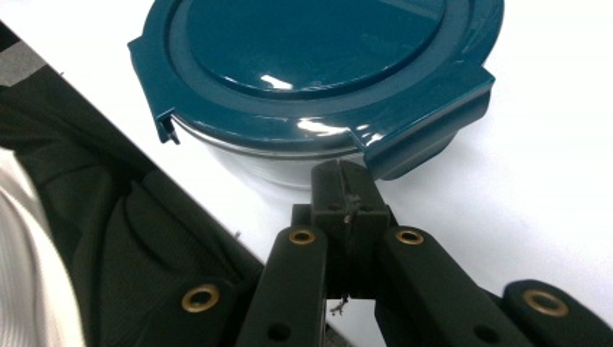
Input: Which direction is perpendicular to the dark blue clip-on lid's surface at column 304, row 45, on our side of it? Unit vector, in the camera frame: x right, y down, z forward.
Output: x=-0.14, y=-0.36, z=-0.92
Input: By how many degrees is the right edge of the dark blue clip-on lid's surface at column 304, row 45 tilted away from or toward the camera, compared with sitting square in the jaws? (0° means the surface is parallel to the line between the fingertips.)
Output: 9 deg toward
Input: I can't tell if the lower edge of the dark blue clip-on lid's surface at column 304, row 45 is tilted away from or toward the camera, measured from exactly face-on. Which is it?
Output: toward
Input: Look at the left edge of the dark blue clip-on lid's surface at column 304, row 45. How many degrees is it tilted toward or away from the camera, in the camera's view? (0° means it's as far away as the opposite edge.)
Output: 12 deg away
